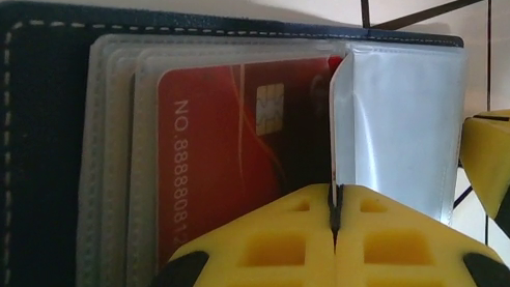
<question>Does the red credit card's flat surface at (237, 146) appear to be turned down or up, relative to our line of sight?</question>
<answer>Down</answer>
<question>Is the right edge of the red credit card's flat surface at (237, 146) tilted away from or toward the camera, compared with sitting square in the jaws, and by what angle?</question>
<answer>49 degrees away from the camera</answer>
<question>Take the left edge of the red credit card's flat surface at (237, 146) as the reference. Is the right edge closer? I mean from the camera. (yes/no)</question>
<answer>No</answer>
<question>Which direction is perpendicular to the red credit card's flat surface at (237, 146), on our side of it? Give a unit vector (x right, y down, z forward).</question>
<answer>x=0.63, y=0.22, z=-0.74</answer>
